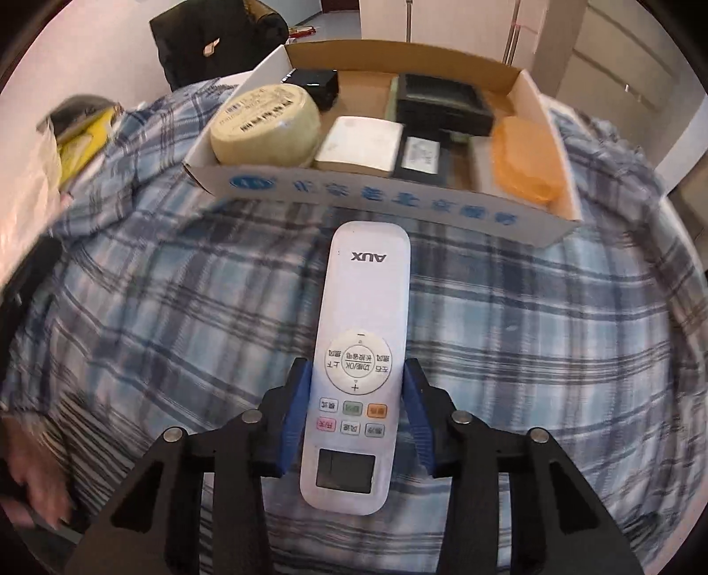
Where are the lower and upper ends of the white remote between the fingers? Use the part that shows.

(339, 512) and (376, 222)

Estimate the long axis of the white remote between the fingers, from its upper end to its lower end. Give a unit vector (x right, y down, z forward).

(-0.13, 0.95, -0.30)

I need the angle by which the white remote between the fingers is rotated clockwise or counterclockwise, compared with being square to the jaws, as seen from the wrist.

Clockwise by 8 degrees.

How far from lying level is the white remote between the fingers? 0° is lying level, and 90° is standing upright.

2 degrees.

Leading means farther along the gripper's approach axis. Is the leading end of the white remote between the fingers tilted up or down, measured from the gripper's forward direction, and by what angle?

Up by 59 degrees.

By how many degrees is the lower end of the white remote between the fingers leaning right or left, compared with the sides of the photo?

Left by 7 degrees.

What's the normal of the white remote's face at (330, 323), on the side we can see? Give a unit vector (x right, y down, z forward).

(-0.04, -0.31, -0.95)

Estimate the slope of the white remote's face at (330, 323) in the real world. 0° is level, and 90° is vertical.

3 degrees.

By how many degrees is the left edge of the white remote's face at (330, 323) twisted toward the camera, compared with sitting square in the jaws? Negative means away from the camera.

-3

